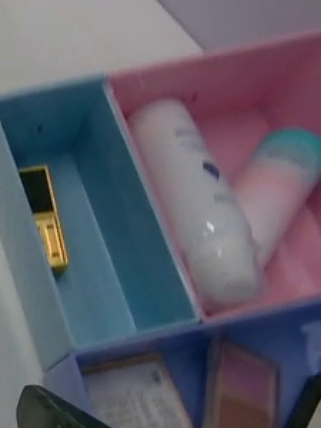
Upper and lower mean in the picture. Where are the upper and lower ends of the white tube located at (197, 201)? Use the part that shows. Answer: (153, 102) and (241, 302)
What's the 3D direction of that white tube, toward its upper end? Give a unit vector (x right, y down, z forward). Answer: (-0.28, -0.74, 0.61)
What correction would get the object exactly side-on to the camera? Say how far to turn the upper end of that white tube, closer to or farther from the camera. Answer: Turn it 39° closer to the camera.
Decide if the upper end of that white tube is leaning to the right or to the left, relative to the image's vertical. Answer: To the left.
